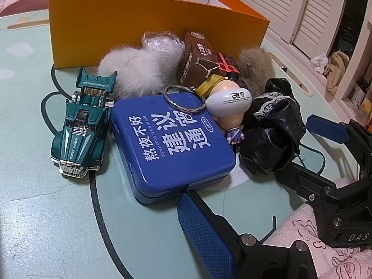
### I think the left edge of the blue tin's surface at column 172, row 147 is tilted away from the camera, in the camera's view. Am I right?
No.

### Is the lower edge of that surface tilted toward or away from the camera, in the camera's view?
Toward the camera.

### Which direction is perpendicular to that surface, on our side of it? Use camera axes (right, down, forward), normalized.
x=0.36, y=-0.57, z=-0.74

